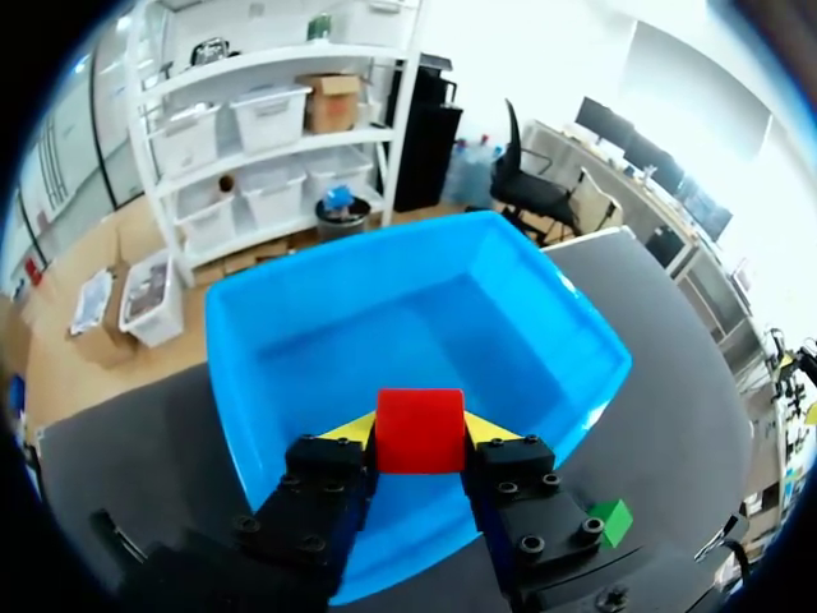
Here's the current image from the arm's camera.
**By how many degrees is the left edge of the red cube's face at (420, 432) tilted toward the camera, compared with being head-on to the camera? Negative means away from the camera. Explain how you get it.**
Normal (right, down, forward): [-0.07, -0.44, -0.90]
Result: -1

